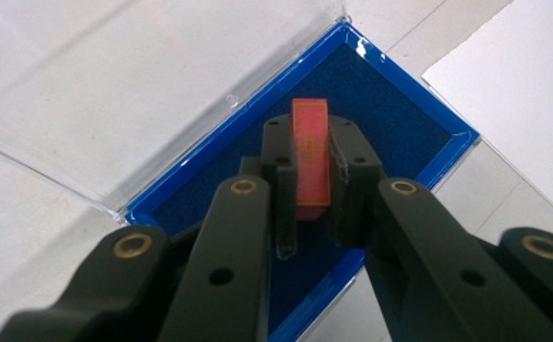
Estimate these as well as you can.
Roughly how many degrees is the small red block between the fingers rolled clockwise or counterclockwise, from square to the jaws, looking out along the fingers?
CCW by 4°
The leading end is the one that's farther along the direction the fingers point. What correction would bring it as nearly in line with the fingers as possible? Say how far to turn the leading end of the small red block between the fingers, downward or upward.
turn it down by 61°
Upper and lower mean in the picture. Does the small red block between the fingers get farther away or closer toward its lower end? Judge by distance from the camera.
closer
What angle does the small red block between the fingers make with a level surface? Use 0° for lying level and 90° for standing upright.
2°
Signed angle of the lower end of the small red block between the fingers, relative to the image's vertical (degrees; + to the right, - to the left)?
4
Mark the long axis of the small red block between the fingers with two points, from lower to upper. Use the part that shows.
(317, 219) and (308, 97)
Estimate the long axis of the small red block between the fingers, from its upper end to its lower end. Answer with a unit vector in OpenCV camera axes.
(0.05, 0.98, -0.21)
